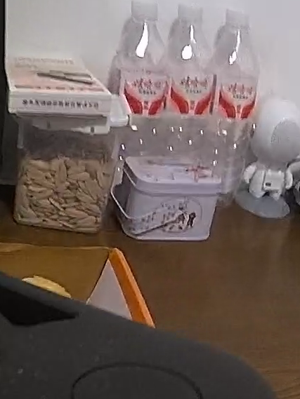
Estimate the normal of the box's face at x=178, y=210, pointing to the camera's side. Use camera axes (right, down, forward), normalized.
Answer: x=0.36, y=0.34, z=-0.87
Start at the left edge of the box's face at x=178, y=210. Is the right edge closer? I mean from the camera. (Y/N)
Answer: N
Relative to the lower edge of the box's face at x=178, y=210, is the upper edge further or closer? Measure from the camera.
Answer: Closer
